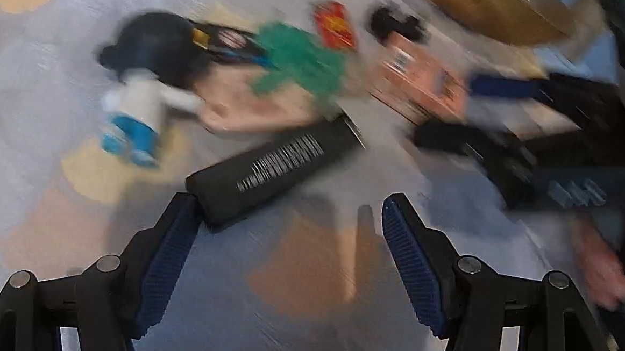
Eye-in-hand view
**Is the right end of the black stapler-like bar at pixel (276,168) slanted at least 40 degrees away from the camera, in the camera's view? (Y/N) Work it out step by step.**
Ends: right (355,124); left (196,210)
Axis, left to right (right, down, forward): (0.75, -0.45, 0.48)
Result: N

